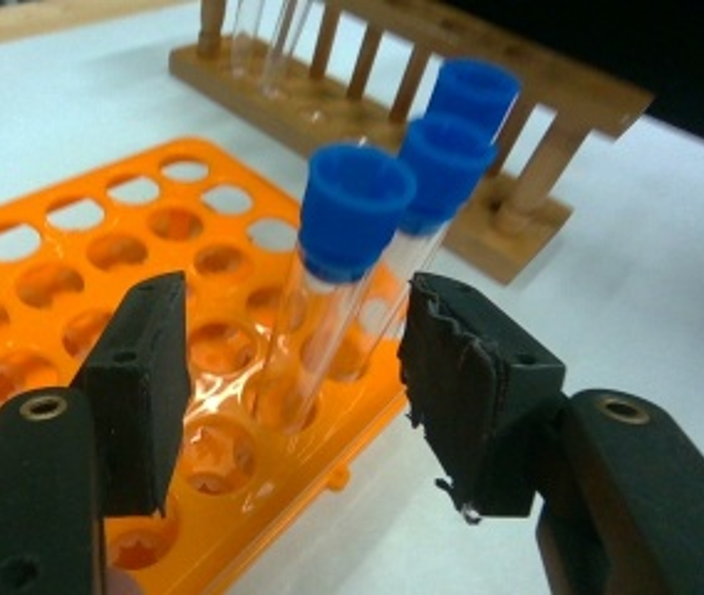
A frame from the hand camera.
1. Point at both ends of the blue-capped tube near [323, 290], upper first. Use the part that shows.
[374, 148] and [273, 427]
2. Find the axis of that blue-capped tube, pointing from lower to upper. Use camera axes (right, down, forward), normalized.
x=0.27, y=-0.63, z=-0.73
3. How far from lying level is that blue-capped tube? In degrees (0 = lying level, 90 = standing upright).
87 degrees
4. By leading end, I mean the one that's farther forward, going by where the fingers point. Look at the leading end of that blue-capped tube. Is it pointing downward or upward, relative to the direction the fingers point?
Down
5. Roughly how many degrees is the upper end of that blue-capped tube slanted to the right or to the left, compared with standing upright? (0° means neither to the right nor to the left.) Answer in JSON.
{"direction": "none", "degrees": 0}
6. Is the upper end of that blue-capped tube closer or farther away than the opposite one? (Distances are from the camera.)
Closer
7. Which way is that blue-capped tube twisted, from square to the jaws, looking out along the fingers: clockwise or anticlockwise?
Clockwise
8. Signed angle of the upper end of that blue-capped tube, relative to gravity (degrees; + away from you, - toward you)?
-3
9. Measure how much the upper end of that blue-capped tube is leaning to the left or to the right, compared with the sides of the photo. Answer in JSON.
{"direction": "right", "degrees": 20}
